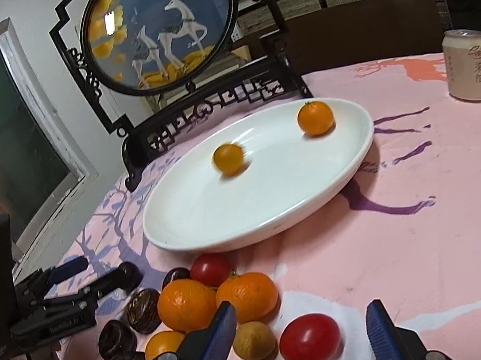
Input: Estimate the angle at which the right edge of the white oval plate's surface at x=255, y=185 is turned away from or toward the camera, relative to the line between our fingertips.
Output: 19 deg toward
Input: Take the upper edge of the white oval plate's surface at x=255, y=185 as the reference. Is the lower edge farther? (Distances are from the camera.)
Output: No
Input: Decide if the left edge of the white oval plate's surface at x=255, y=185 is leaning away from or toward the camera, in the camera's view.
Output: Away
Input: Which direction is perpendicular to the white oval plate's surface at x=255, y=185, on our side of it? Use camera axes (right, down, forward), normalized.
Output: [-0.45, -0.76, -0.46]
